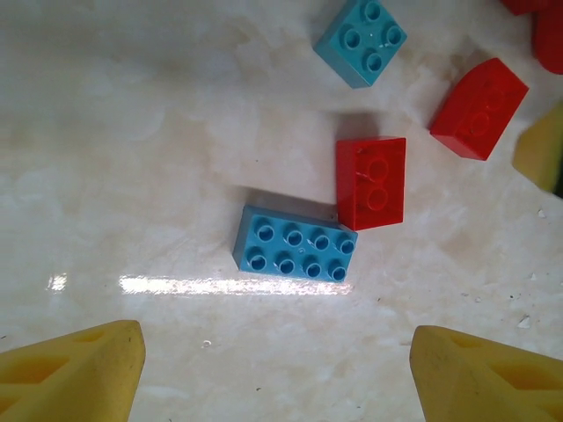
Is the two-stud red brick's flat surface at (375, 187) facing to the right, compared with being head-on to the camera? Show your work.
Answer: Normal (right, down, forward): (0.25, 0.24, -0.94)
Result: yes
